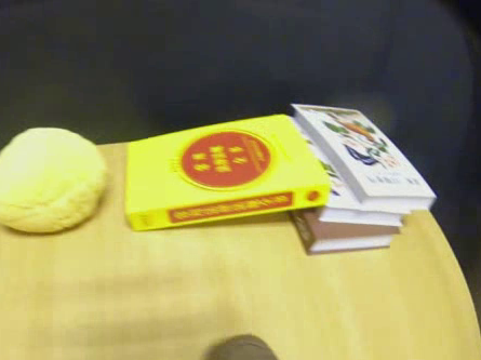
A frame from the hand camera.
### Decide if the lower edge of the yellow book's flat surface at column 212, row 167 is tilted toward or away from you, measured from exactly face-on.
Toward me

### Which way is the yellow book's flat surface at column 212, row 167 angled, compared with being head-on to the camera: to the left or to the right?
To the left

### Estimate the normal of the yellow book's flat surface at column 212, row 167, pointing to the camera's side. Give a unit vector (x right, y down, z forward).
x=-0.10, y=-0.75, z=-0.65

